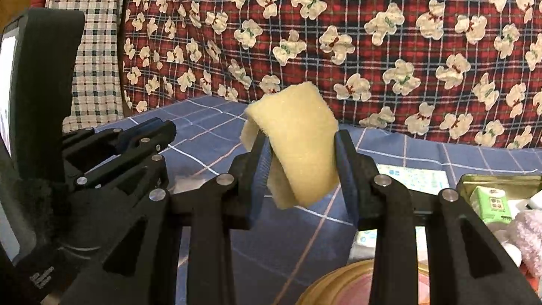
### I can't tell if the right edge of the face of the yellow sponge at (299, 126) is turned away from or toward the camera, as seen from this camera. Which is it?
away

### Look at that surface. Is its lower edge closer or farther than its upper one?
closer

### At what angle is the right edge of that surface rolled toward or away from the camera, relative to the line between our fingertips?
away by 15°

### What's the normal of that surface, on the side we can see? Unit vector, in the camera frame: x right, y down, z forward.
[0.14, -0.20, -0.97]

